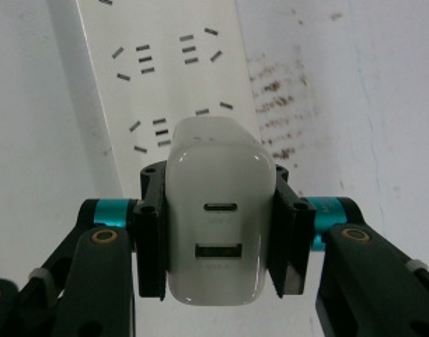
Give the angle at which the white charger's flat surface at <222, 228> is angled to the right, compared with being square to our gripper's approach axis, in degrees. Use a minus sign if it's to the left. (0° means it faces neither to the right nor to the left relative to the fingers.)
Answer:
0
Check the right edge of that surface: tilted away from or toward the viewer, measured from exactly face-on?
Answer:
away from the viewer
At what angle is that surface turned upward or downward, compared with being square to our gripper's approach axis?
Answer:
2 degrees upward
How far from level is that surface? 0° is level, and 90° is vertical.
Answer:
9 degrees
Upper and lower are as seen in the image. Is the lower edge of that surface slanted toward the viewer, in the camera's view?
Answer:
nope
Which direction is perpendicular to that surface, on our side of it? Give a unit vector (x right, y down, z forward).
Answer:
[0.11, 0.27, -0.96]
